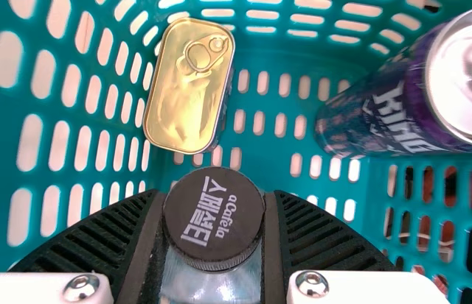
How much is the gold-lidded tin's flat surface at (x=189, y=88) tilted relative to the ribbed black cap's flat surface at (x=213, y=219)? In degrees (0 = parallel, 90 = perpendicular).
25°
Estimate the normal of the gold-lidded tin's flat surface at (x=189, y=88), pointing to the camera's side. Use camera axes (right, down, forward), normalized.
[-0.04, -0.05, -1.00]
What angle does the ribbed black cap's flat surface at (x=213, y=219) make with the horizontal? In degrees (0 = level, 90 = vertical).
26°
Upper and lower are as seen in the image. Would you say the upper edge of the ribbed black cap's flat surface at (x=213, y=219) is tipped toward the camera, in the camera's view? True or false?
False
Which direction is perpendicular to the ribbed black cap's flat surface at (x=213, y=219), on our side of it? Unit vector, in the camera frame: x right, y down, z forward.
[0.02, -0.47, -0.88]
